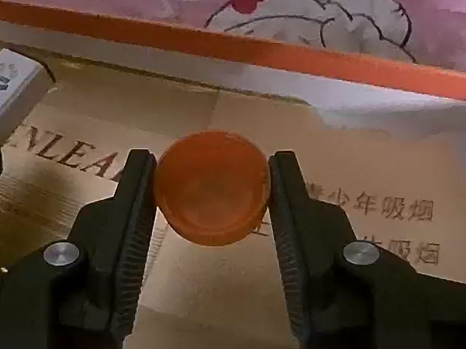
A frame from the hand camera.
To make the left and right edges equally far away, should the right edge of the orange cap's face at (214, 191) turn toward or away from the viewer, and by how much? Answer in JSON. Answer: {"turn": "away", "degrees": 12}
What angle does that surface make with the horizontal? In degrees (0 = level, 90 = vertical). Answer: 9 degrees.
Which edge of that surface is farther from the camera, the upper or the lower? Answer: The upper edge.
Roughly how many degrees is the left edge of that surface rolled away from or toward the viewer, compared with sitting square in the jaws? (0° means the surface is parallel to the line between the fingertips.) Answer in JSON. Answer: {"direction": "away", "degrees": 12}
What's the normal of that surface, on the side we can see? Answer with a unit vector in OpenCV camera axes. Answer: x=-0.17, y=-0.24, z=-0.96
